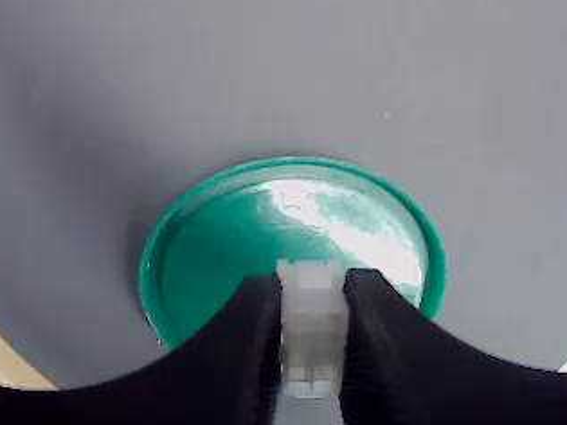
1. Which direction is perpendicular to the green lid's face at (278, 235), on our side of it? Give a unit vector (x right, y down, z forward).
[0.06, 0.26, -0.96]
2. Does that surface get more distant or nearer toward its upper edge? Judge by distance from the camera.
nearer
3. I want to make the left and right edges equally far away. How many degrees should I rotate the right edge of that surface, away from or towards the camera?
turn it towards the camera by 3 deg
